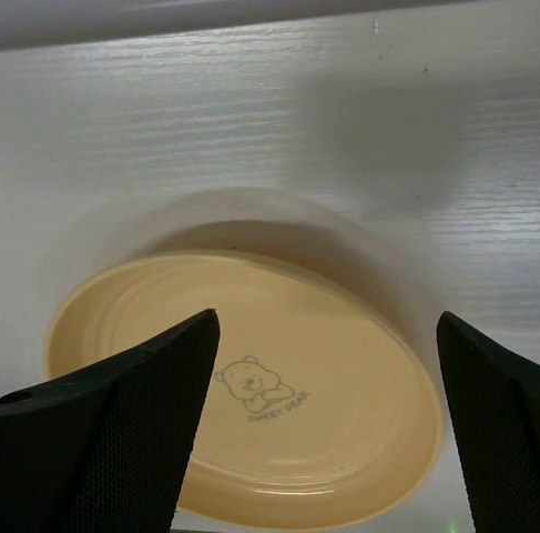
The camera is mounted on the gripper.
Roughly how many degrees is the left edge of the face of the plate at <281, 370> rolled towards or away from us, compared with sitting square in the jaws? away by 6°
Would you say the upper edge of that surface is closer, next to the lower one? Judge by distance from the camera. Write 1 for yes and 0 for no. 1
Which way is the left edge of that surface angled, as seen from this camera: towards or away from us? away
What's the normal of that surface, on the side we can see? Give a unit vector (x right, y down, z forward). x=-0.25, y=0.53, z=-0.81
